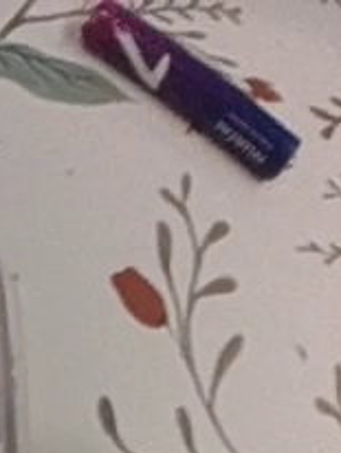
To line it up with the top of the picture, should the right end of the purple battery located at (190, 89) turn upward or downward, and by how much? turn it upward by 37 degrees
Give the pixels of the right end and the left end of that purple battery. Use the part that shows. (286, 166) and (88, 18)
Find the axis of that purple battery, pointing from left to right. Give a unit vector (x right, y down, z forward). (0.79, 0.61, 0.09)
